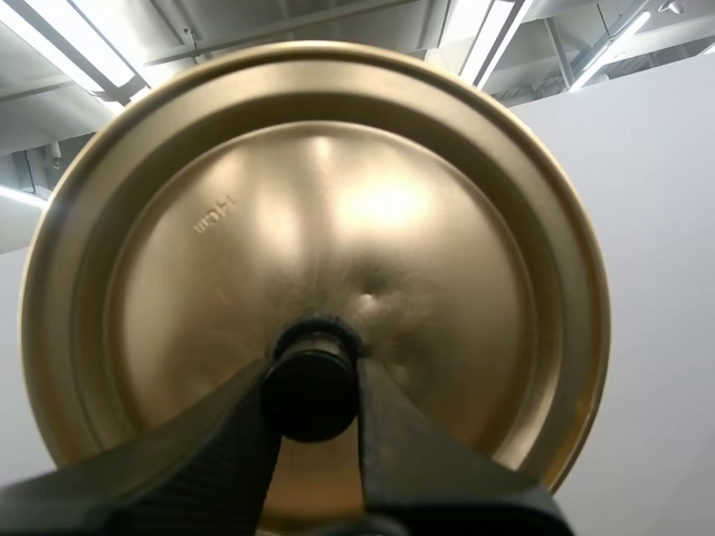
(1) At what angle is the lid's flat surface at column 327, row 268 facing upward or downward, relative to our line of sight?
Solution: 3 degrees downward
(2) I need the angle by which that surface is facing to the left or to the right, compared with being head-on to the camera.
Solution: 5 degrees to the left
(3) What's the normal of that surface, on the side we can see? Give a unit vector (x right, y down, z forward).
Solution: (-0.01, 0.05, -1.00)
